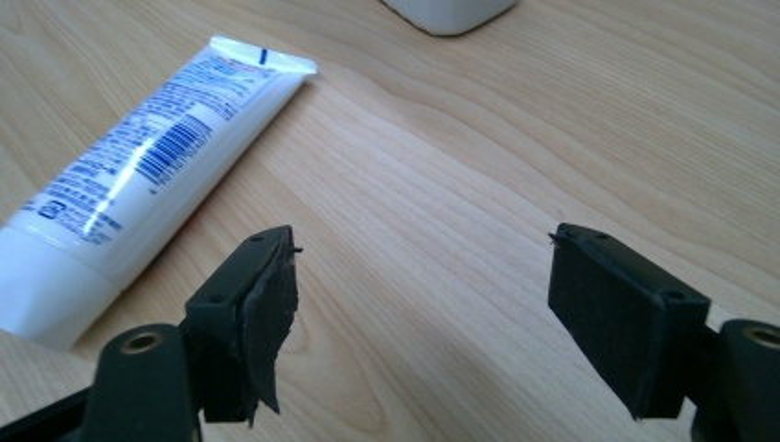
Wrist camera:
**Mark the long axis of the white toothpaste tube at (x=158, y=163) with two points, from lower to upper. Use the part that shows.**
(x=3, y=329) and (x=282, y=30)

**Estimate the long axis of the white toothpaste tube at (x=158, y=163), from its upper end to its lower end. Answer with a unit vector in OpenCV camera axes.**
x=-0.32, y=0.77, z=-0.56

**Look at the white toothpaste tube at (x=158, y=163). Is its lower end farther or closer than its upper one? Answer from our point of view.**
Closer

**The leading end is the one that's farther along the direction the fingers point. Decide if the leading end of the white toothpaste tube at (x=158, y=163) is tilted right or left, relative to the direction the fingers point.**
Right

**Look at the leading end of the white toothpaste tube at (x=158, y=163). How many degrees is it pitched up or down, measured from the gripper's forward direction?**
Up by 36°

